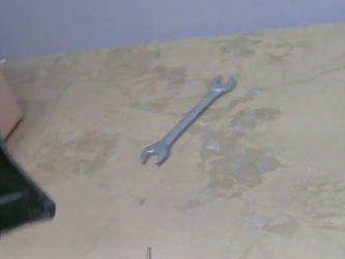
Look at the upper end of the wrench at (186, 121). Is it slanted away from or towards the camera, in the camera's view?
away
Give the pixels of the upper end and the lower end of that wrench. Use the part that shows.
(231, 74) and (144, 165)
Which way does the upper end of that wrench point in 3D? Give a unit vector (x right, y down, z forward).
(0.62, -0.63, 0.47)
